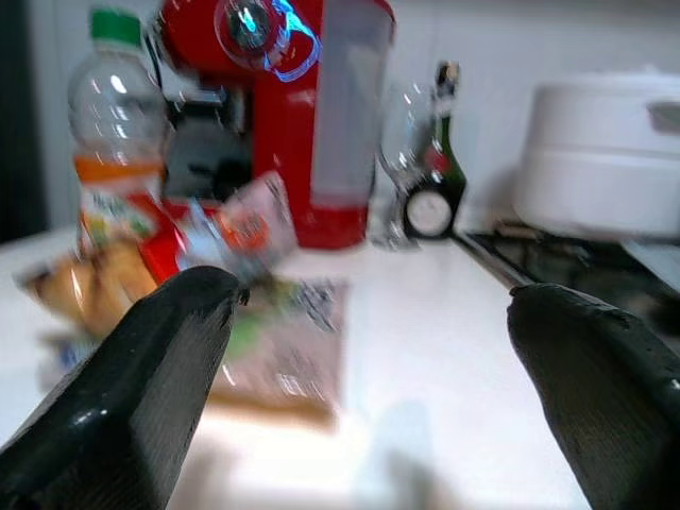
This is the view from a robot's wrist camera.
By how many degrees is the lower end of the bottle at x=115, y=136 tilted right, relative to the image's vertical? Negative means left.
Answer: -2
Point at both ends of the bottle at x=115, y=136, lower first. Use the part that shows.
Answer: x=111, y=249 and x=121, y=10
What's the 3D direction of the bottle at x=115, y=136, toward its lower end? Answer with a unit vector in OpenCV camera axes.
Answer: [-0.08, 0.99, 0.08]
